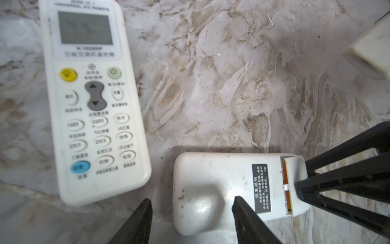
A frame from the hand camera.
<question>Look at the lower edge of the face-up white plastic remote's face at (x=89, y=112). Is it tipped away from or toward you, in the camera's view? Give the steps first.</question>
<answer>Normal (right, down, forward): (0.34, -0.23, -0.91)
Result: toward</answer>
